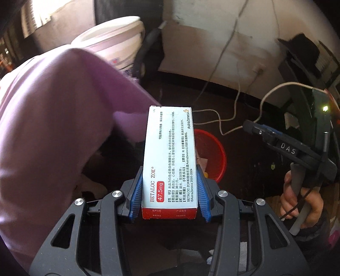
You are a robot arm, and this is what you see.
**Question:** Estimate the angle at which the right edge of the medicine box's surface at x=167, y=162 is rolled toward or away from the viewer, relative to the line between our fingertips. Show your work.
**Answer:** Normal (right, down, forward): (0.06, -0.52, -0.86)
Line between the fingertips: (1.00, 0.01, 0.01)
Result: 3° away from the viewer

